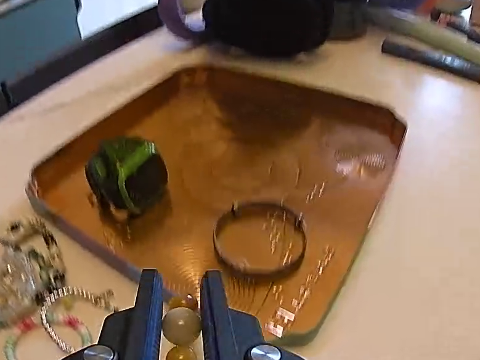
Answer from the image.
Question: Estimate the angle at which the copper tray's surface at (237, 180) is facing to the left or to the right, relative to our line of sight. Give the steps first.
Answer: Normal (right, down, forward): (-0.03, -0.74, -0.67)
Result: 3° left

